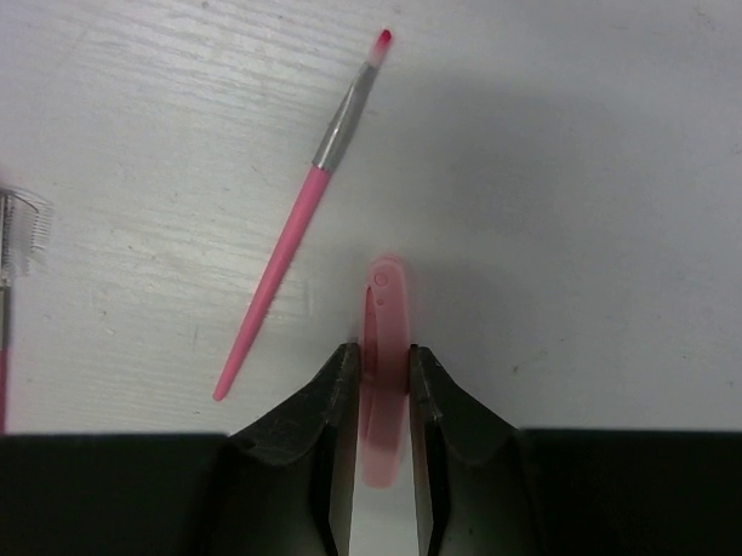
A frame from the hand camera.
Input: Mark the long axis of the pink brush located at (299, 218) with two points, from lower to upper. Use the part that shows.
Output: (216, 400) and (387, 29)
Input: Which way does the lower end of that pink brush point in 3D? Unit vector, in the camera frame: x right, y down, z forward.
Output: x=-0.45, y=0.85, z=0.27
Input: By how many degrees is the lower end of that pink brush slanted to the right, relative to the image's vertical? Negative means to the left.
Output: -25
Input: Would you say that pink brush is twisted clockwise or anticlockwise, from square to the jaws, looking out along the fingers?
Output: Clockwise
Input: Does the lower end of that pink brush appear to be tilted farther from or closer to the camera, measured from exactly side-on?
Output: Farther
